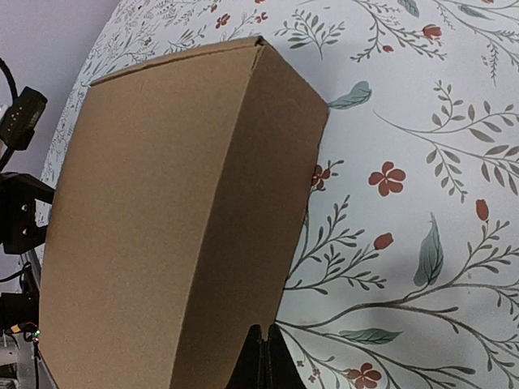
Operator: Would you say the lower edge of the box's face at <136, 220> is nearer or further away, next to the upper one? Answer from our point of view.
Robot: nearer
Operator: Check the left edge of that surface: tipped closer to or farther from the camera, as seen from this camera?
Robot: farther
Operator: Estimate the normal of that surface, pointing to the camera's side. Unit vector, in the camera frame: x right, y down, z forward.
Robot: (-0.52, -0.19, -0.84)
